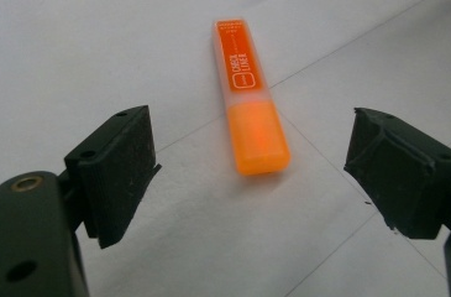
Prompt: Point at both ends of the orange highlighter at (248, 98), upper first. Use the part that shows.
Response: (225, 18) and (269, 172)

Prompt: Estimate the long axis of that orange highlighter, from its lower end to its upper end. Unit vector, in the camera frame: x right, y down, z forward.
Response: x=-0.17, y=-0.85, z=0.50

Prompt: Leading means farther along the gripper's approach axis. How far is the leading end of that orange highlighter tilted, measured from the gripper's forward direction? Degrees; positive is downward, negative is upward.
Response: -42

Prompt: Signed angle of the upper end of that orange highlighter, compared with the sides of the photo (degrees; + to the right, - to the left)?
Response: -16

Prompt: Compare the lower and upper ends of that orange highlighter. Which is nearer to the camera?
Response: lower

